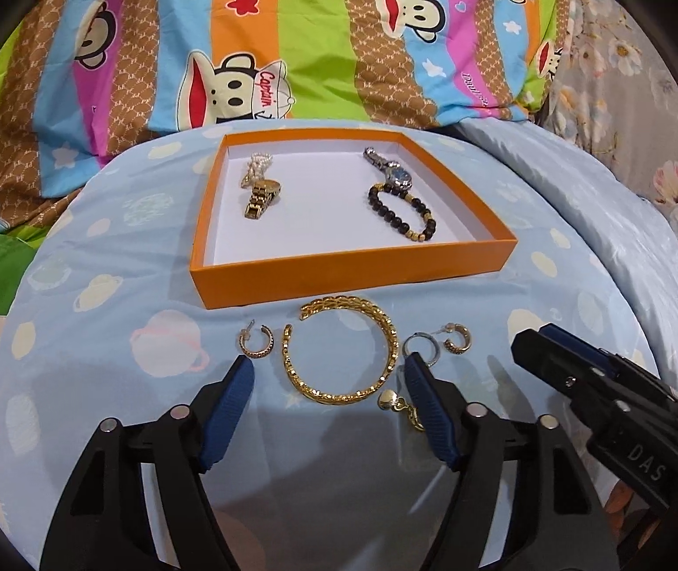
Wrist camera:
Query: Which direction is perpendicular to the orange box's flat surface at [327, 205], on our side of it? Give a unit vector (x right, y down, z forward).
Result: x=0.12, y=-0.62, z=-0.78
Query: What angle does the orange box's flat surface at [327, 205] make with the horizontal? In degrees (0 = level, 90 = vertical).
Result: 1 deg
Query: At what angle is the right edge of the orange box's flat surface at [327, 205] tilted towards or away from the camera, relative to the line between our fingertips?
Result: 4 deg away
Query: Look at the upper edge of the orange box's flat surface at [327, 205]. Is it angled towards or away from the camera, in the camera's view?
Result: away
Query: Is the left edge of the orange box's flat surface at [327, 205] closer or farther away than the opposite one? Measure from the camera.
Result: closer
